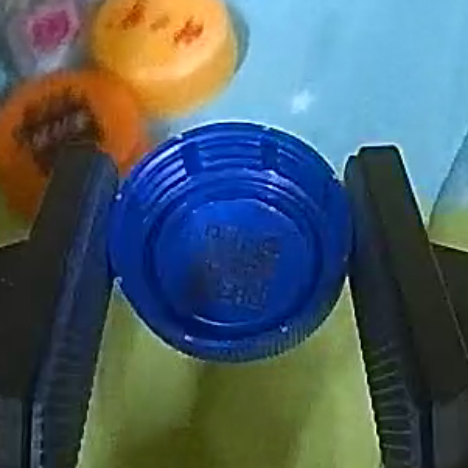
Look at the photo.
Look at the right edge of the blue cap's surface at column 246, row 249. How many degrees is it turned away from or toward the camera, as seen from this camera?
2° toward.
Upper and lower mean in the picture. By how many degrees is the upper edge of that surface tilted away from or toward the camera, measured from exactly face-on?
8° toward.
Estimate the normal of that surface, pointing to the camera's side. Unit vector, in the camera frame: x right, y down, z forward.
[-0.05, 0.12, -0.99]
